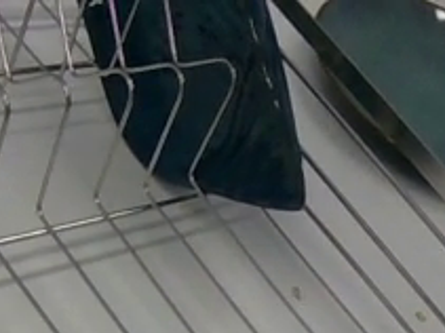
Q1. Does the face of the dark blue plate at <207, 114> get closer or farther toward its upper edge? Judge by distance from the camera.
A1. closer

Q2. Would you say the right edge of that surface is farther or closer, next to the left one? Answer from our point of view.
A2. closer

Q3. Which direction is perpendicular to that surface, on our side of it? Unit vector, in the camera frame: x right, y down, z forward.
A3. [-0.77, 0.14, -0.62]

